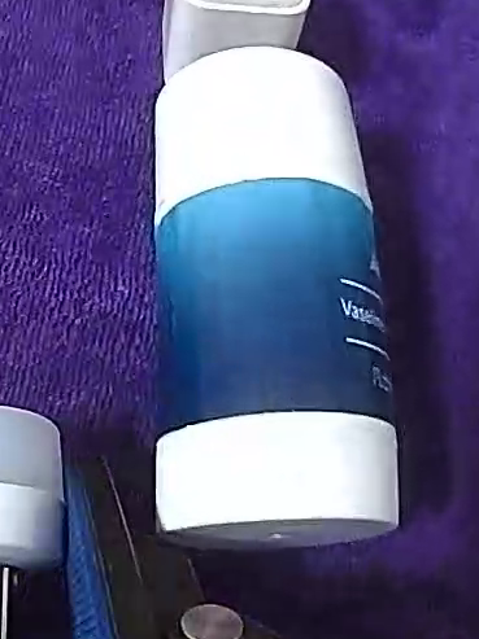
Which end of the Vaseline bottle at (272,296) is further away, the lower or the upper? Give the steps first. Ends: lower (281,549); upper (244,44)
Axis, upper to lower (right, down, forward): (0.05, 0.93, -0.36)
Result: upper
